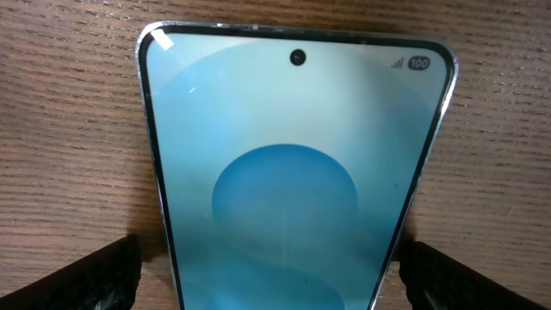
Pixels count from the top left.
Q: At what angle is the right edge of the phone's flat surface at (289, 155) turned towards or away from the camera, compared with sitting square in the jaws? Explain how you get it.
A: Normal (right, down, forward): [0.01, 0.43, -0.90]
Line between the fingertips: [1.00, 0.01, 0.00]
Result: 1 deg away from the camera
